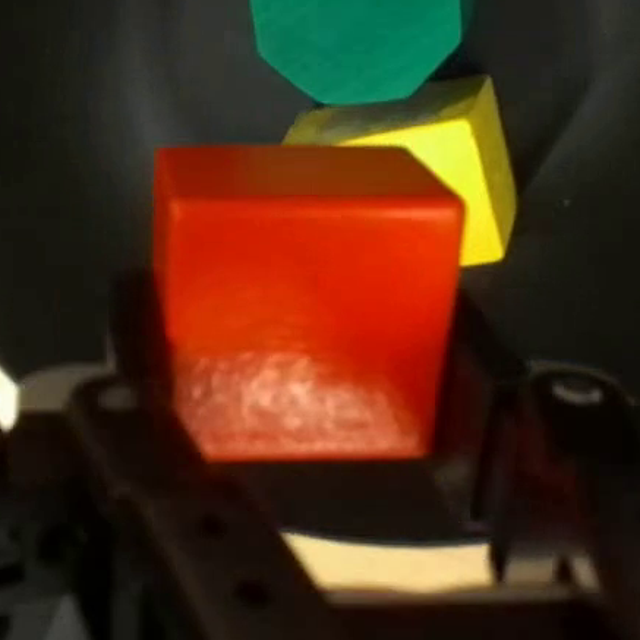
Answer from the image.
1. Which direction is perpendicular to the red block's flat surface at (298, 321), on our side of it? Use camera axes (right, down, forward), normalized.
(0.25, 0.34, -0.91)
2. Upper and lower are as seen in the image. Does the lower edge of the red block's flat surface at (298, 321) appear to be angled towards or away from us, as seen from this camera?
away
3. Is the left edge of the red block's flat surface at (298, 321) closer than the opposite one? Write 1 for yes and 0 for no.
1
